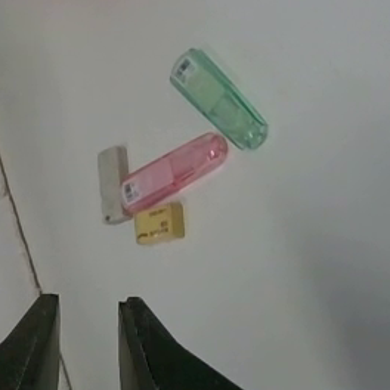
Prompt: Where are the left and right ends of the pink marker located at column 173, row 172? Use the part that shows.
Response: column 120, row 201 and column 227, row 142

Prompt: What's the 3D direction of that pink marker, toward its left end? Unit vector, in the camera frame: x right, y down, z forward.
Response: (-0.80, 0.41, 0.44)

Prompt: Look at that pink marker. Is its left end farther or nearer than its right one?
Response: farther

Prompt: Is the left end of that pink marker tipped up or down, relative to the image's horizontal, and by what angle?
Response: down by 29°

